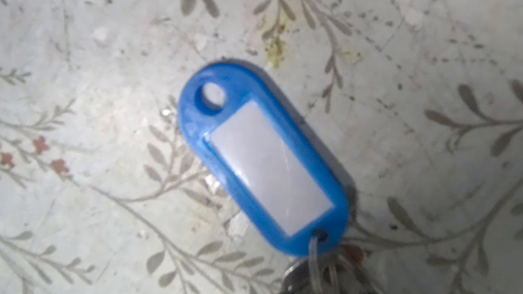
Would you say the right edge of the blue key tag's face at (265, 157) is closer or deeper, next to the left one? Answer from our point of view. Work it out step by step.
Normal (right, down, forward): x=-0.20, y=0.37, z=-0.91
Result: closer

